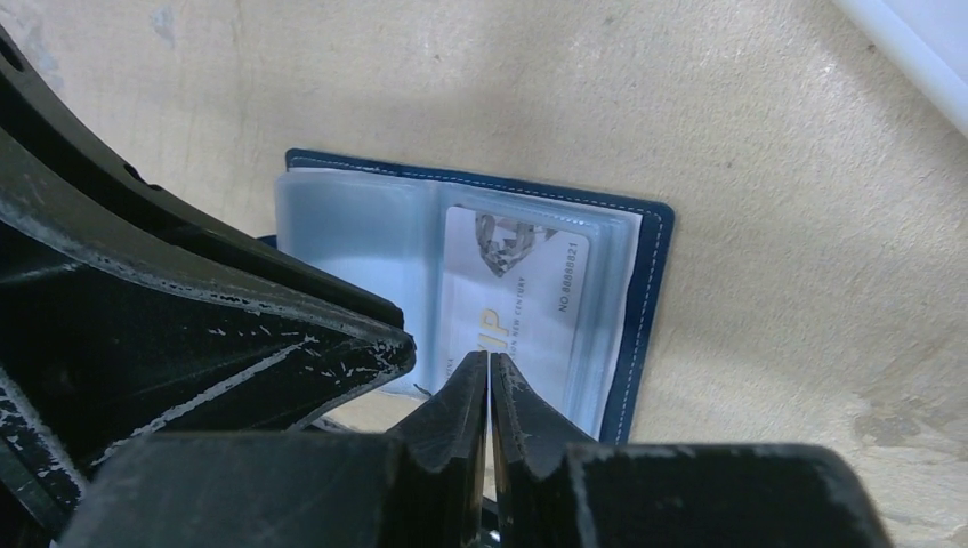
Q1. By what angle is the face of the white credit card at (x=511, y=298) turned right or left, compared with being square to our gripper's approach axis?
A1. 28 deg left.

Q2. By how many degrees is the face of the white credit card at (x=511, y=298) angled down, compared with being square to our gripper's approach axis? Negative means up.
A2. -26

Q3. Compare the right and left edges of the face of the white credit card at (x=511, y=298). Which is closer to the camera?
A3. Right.

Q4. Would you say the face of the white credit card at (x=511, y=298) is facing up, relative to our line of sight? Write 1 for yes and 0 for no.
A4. 0

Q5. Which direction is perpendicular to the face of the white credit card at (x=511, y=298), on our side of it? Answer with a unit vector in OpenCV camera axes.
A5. x=-0.45, y=0.30, z=-0.84

